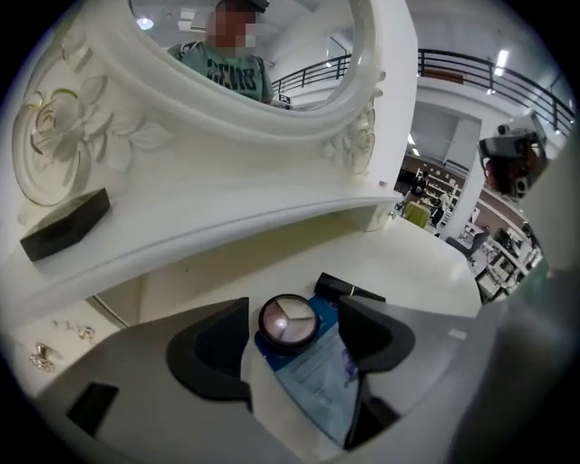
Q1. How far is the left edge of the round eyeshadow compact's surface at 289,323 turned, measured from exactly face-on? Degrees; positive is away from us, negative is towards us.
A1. -6

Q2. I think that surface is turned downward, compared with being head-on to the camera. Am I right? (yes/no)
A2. no

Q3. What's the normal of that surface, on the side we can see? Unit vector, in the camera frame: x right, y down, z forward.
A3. x=0.11, y=-0.83, z=-0.54

